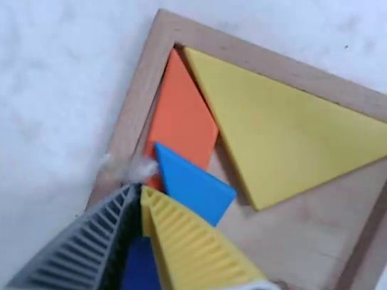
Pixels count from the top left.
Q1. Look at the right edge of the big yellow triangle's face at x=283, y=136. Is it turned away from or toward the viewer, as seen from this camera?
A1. Away from the viewer.

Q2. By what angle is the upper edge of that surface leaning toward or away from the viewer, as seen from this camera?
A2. Toward the viewer by 5°.

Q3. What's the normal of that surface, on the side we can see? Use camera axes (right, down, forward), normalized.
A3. [0.11, 0.11, -0.99]

